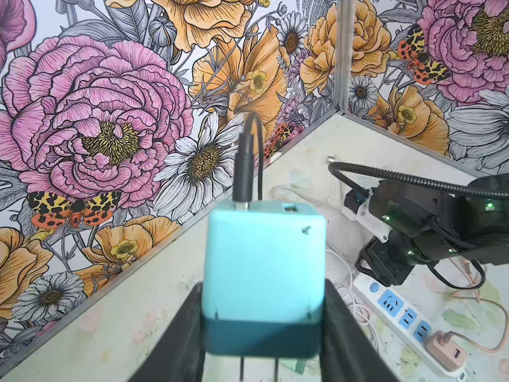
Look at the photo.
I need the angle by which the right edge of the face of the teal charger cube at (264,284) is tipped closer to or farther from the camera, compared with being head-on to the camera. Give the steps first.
Normal (right, down, forward): [-0.05, 0.13, -0.99]
Result: 1 degree closer
